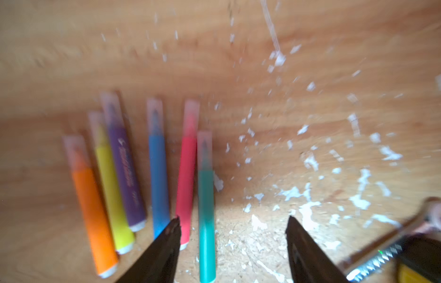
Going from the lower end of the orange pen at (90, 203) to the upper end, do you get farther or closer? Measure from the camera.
farther
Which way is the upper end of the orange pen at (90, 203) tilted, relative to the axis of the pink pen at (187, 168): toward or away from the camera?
away
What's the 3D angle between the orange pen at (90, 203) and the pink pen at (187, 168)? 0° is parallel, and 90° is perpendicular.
27°
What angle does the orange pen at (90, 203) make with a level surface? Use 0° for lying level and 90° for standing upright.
2°
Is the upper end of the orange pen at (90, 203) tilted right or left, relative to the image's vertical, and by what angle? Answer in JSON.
{"direction": "left", "degrees": 15}
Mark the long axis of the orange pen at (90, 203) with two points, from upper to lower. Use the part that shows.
(72, 135) and (110, 275)
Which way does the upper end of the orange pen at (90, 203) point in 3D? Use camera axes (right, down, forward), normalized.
x=-0.41, y=-0.90, z=0.16
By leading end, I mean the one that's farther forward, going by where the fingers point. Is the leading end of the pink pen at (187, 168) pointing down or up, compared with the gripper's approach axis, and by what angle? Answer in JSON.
{"direction": "up", "degrees": 55}
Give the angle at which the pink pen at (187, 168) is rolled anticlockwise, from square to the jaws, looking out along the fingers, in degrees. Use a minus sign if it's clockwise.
-3
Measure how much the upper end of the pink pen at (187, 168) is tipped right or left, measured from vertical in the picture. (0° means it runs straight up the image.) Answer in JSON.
{"direction": "right", "degrees": 4}
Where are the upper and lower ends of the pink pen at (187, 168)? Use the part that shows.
(191, 100) and (181, 250)
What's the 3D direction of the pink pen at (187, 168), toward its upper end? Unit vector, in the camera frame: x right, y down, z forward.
x=0.04, y=-0.99, z=0.11
